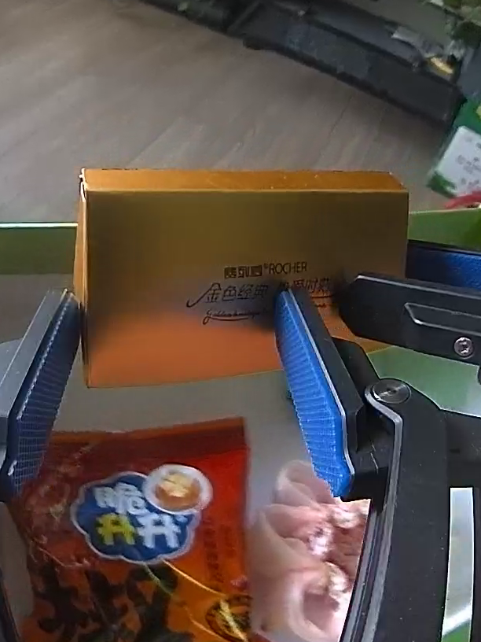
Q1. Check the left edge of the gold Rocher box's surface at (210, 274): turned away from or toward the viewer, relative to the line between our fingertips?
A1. Toward.

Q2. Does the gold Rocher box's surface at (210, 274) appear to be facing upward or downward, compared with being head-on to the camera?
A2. Down.

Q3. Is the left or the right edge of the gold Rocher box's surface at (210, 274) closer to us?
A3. Left.

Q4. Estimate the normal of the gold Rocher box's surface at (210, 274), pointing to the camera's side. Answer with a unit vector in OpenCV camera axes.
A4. x=0.38, y=0.36, z=-0.85

